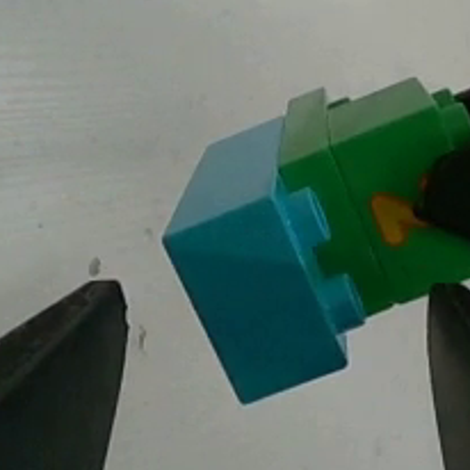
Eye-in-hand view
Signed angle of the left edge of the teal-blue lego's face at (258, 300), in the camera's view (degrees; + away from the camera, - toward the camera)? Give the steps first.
Normal (right, down, forward): x=-0.10, y=0.30, z=-0.95
Result: 4
